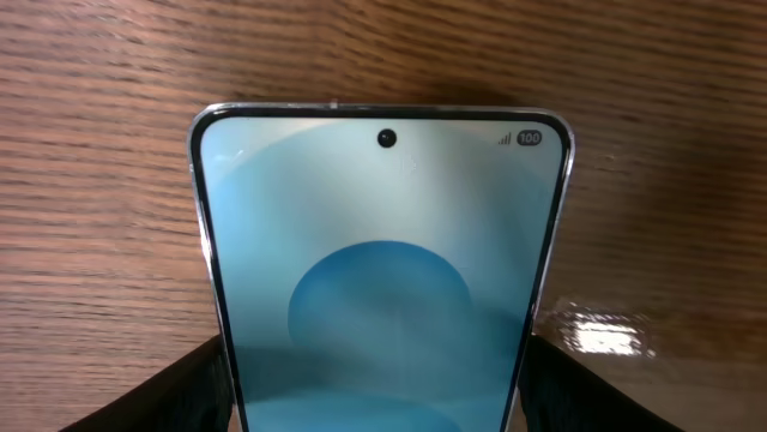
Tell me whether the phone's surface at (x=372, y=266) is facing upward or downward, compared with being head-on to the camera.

down

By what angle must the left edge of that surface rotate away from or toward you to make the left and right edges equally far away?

turn it 2 degrees away from me

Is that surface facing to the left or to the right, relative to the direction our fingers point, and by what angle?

3 degrees right

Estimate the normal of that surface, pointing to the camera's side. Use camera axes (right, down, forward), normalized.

(0.06, 0.37, -0.93)

